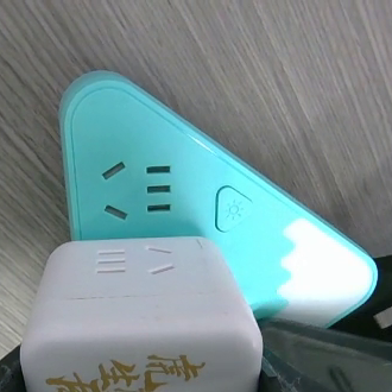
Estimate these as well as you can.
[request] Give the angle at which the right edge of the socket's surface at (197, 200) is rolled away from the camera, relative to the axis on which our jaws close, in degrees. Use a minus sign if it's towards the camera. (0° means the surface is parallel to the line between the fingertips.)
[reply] 6
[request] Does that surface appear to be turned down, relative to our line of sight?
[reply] Yes.
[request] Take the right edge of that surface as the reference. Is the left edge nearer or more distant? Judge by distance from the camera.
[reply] Nearer.
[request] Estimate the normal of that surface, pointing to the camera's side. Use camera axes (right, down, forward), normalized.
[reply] [0.19, 0.26, -0.95]
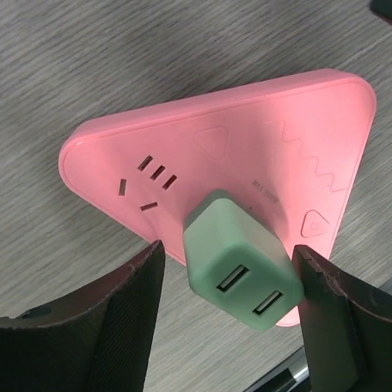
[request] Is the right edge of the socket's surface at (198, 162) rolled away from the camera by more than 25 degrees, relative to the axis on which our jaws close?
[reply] No.
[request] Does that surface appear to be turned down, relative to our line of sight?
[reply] Yes.
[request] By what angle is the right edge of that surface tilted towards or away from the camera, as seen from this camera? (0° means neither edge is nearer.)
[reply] 8 degrees away from the camera.
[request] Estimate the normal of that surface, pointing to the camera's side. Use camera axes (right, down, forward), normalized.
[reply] [0.13, 0.39, -0.91]
